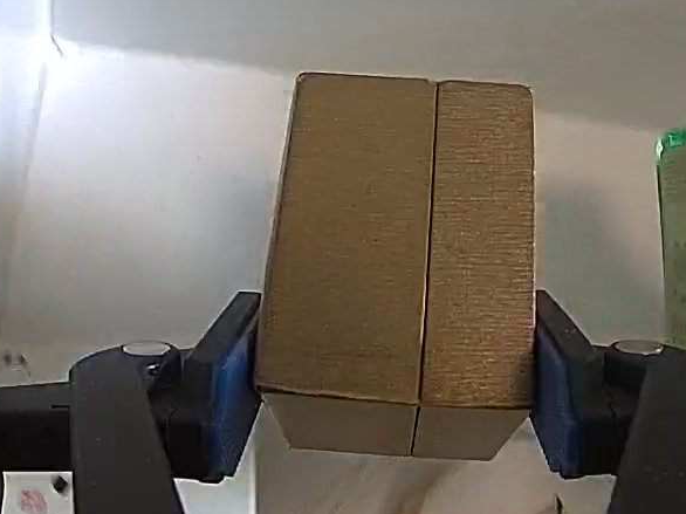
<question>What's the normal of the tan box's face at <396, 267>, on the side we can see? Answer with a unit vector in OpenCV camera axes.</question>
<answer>[-0.08, -0.34, -0.94]</answer>
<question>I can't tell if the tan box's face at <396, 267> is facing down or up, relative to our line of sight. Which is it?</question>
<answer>Up</answer>
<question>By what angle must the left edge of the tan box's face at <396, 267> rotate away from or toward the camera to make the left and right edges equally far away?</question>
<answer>Turn it 2 degrees toward the camera</answer>
